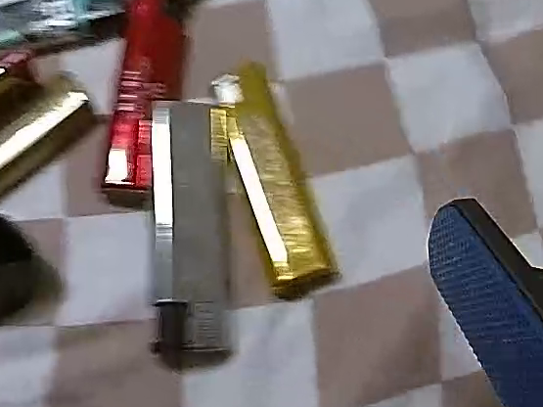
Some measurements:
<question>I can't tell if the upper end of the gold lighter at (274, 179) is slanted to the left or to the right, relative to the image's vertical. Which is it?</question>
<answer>left</answer>
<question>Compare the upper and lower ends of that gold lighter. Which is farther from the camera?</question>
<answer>upper</answer>
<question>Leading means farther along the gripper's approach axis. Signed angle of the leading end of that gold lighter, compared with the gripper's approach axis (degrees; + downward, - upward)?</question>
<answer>-37</answer>
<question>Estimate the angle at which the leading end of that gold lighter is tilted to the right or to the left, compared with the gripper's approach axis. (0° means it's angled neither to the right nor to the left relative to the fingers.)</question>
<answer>15° left</answer>
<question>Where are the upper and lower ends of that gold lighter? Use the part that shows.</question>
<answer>(237, 66) and (309, 292)</answer>
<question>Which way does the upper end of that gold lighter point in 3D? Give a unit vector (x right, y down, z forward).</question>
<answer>(-0.28, -0.90, 0.33)</answer>
